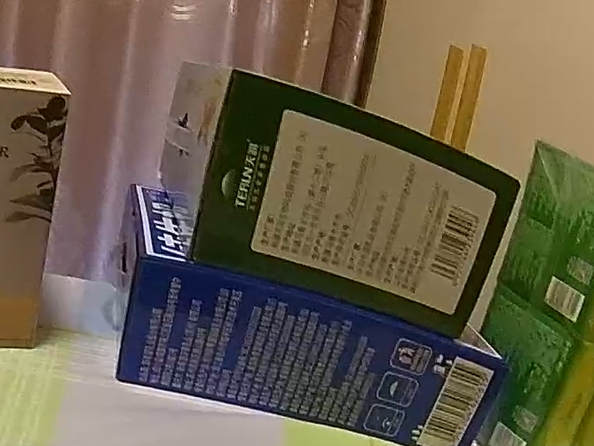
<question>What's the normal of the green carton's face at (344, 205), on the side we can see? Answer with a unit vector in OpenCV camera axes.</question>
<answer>[0.24, 0.27, -0.93]</answer>
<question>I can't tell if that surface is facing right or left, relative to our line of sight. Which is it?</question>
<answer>right</answer>
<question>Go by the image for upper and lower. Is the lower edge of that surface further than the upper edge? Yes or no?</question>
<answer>yes</answer>
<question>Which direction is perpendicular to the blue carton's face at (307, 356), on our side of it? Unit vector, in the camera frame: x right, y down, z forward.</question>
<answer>[0.25, 0.24, -0.94]</answer>
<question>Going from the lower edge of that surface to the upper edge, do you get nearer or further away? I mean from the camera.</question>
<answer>nearer</answer>
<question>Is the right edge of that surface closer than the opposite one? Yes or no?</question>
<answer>no</answer>
